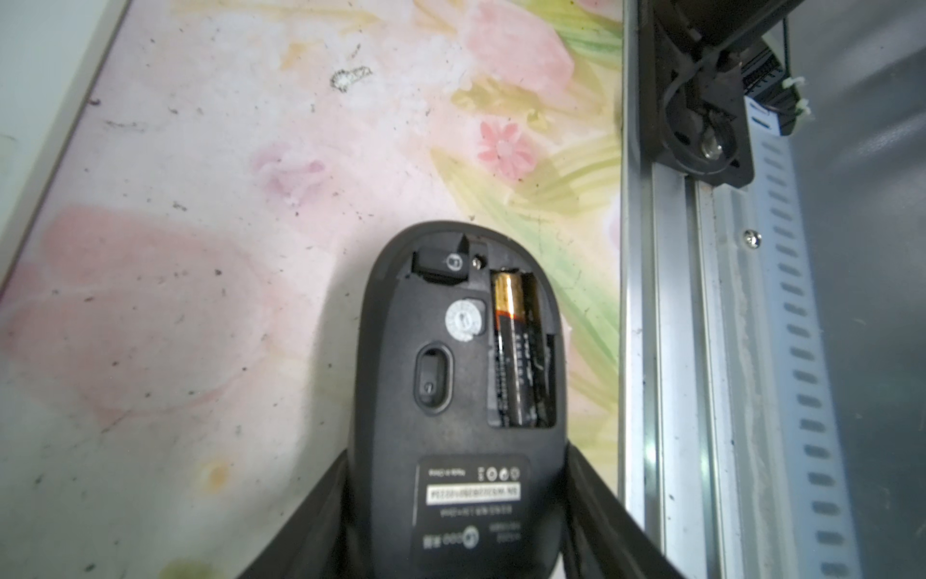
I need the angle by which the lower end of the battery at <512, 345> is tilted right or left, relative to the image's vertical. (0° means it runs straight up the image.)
4° right.
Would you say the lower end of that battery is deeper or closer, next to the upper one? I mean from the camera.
Closer.
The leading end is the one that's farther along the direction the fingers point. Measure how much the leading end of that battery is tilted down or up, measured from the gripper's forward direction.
43° up.
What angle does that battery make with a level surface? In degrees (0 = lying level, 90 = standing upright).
4°.
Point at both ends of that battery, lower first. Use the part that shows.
<518, 427> and <506, 271>
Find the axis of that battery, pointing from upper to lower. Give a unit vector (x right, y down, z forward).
[0.03, 0.95, -0.32]
